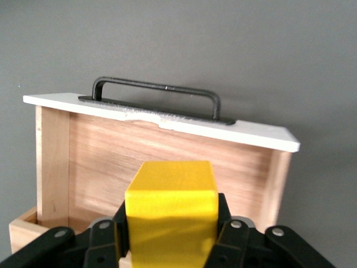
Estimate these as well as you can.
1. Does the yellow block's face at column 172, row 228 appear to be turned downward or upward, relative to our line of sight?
downward
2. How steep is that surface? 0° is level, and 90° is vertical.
12°
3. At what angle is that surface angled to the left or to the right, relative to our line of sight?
to the left by 6°
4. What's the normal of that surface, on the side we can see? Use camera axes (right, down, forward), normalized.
(-0.07, 0.21, -0.98)
